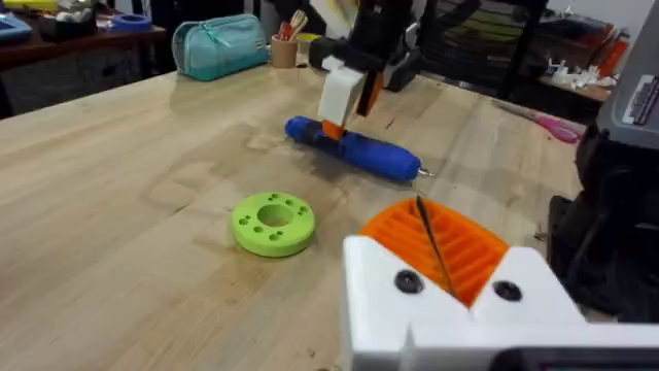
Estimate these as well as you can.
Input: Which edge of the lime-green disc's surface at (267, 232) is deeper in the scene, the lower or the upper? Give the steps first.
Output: Normal (right, down, forward): (0.14, -0.81, -0.57)
Result: the upper edge
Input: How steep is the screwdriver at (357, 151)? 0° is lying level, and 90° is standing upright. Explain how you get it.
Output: Ends: right (431, 176); left (285, 126)
Axis, left to right (right, down, forward): (0.88, 0.34, -0.34)
Up: (0.15, -0.81, -0.57)
Result: 2°
